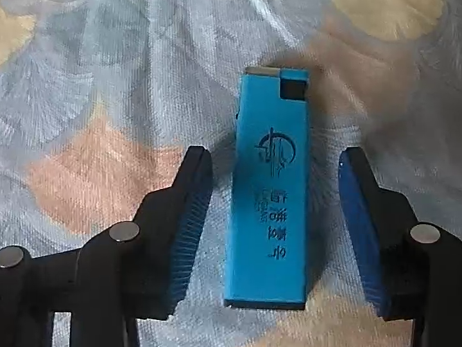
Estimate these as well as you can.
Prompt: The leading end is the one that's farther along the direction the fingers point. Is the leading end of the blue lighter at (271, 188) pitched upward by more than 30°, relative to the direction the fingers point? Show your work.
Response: Ends: upper (277, 67); lower (265, 308)
Axis, lower to upper (right, down, forward): x=0.09, y=-0.95, z=0.31
Fingers: x=0.08, y=-0.53, z=0.84
Result: yep

